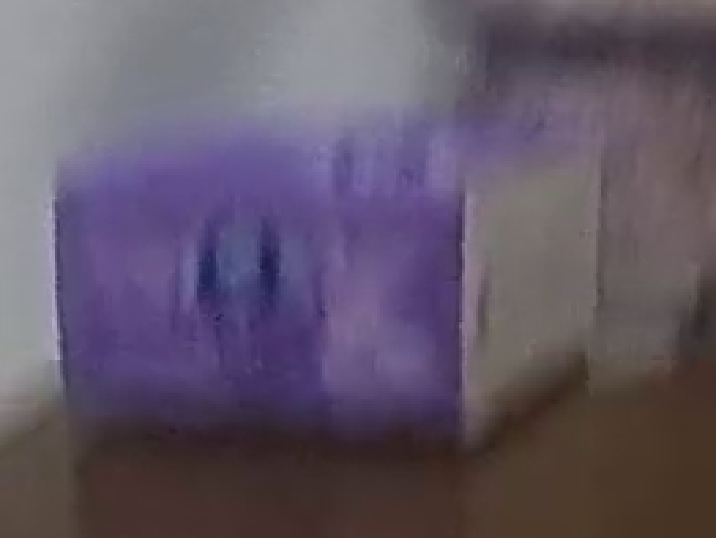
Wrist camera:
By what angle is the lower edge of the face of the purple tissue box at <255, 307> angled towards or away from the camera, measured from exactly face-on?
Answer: 14 degrees away
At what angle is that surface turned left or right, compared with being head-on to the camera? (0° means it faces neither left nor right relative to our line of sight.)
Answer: 31 degrees left
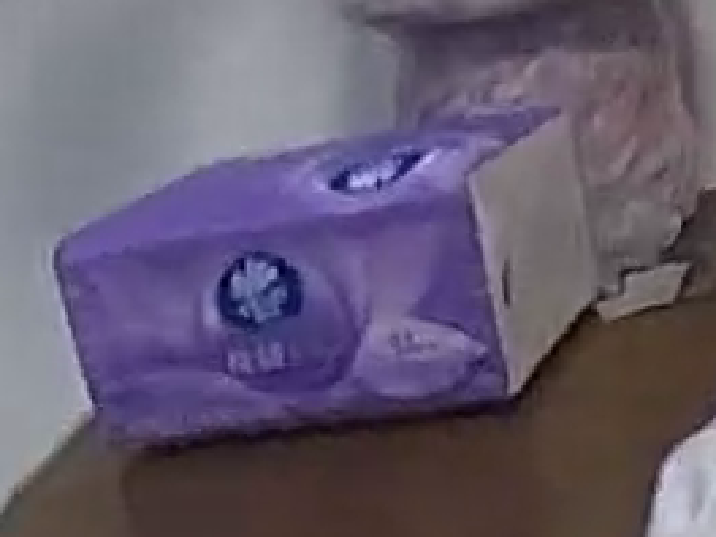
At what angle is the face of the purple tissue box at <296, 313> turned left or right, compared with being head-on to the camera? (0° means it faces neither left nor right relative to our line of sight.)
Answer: 23 degrees left
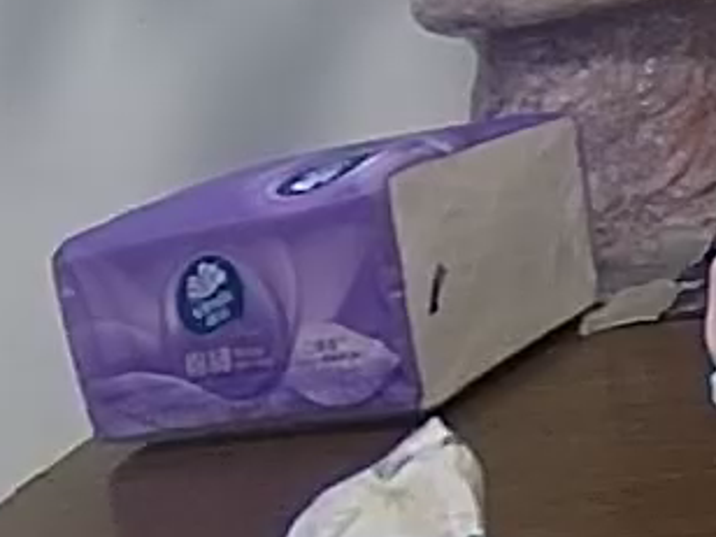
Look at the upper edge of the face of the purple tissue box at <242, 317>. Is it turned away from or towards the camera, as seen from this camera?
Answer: towards
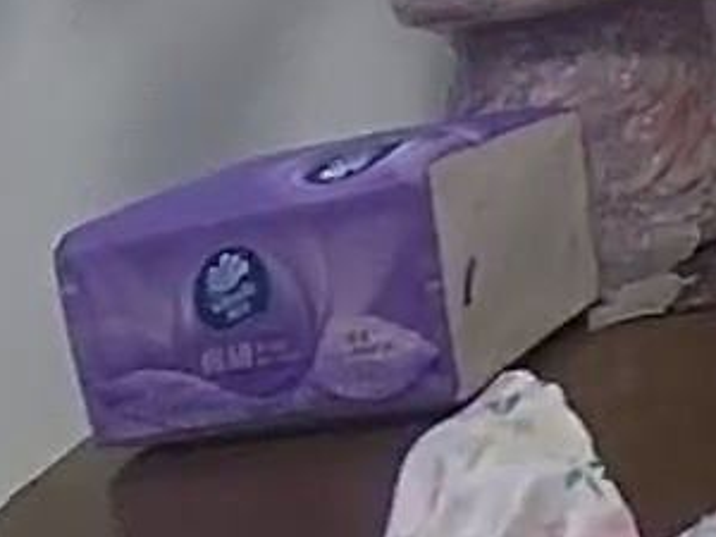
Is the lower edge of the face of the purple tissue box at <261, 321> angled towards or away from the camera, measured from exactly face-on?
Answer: away
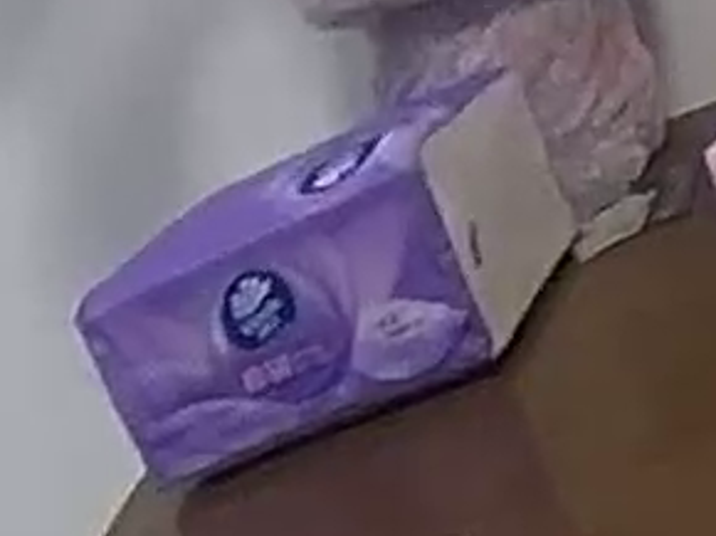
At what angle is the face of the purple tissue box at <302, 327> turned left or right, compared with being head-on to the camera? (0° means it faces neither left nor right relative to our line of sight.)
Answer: 23 degrees left
